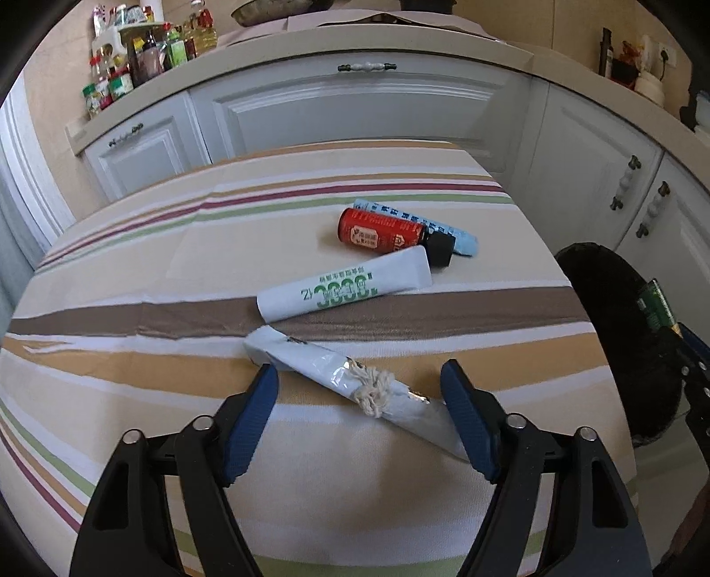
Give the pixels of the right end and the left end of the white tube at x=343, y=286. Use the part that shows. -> x=429, y=264 and x=258, y=309
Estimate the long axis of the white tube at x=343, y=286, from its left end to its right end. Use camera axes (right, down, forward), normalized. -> x=0.95, y=-0.25, z=0.19
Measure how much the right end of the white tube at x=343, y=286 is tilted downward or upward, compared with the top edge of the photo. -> Upward by 15°
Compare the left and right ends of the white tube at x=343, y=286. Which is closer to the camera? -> The left end
